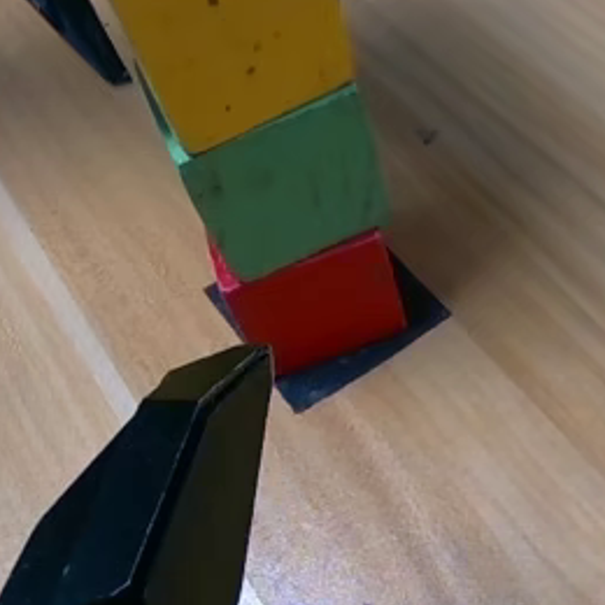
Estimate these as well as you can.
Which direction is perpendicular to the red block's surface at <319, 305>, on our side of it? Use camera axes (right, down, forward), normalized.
(0.26, 0.70, -0.66)
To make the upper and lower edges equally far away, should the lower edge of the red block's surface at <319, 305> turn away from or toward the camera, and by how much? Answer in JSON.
{"turn": "toward", "degrees": 47}
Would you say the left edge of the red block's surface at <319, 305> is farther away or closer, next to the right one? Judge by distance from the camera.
closer
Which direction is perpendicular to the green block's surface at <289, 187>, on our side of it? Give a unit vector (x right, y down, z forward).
(0.29, 0.67, -0.69)
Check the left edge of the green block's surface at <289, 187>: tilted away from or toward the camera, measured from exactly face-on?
toward
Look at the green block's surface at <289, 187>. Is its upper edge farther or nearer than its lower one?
nearer
